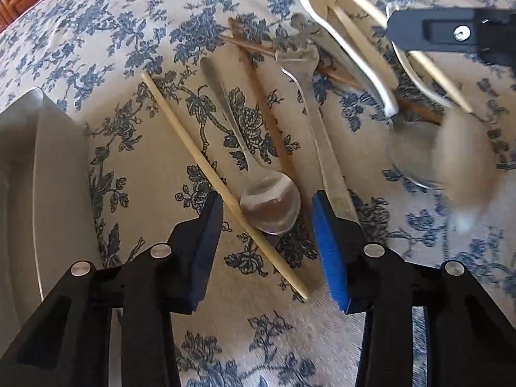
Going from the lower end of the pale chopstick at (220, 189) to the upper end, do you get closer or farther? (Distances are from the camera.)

farther

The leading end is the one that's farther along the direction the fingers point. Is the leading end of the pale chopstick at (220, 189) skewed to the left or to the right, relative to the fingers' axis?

to the left

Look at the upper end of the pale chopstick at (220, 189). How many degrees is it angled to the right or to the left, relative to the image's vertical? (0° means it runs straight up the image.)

to the left by 36 degrees

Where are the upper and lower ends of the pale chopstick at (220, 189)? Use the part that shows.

(143, 71) and (308, 298)

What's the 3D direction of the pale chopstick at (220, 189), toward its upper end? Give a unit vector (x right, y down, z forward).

(-0.59, -0.73, 0.35)

